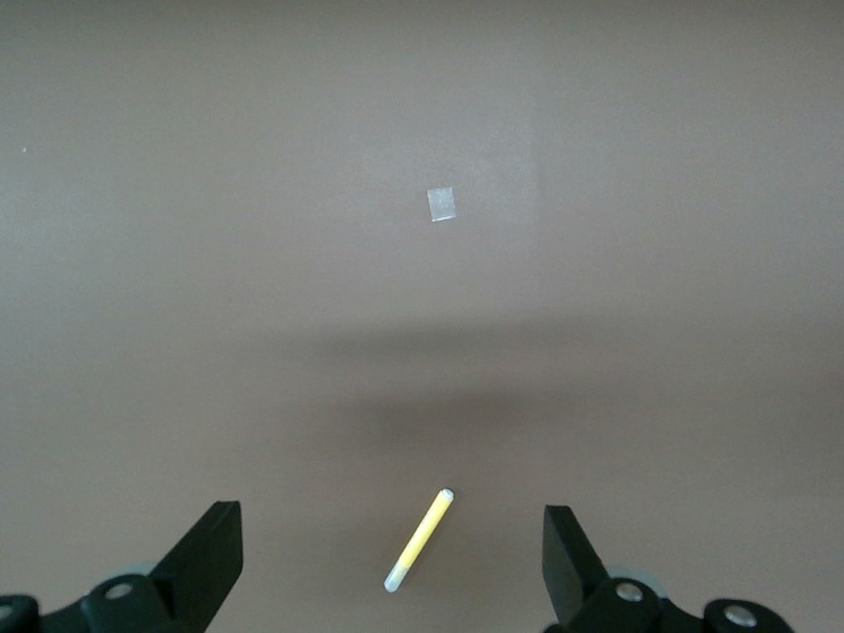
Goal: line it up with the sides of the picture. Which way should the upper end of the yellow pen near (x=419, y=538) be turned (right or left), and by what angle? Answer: turn it left by 32 degrees
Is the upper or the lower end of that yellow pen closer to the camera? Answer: upper
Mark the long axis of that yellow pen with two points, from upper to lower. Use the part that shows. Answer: (x=450, y=489) and (x=387, y=590)
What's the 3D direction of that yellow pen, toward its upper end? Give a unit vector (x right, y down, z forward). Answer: [0.49, -0.86, -0.14]
